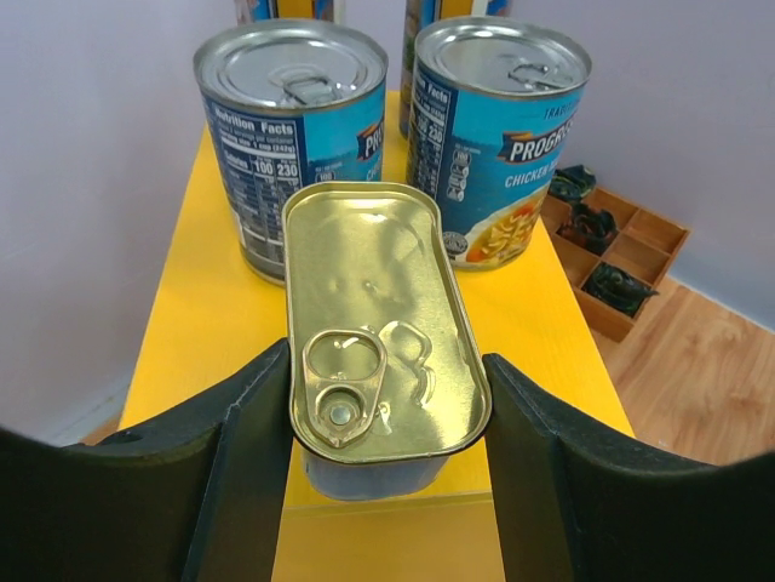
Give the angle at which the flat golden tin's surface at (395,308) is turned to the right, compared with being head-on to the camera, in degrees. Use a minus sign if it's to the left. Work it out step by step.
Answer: Normal (right, down, forward): x=0.05, y=-0.62, z=-0.78
Result: 5
